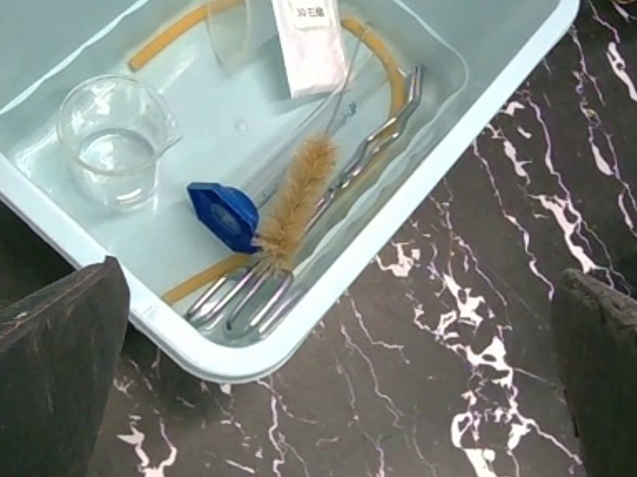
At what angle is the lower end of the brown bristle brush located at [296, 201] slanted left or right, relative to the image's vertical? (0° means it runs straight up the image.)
left by 24 degrees

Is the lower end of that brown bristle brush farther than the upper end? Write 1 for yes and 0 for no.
0

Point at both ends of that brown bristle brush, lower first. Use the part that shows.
[266, 268] and [326, 135]

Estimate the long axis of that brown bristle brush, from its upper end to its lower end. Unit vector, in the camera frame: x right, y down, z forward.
[-0.33, 0.80, -0.49]

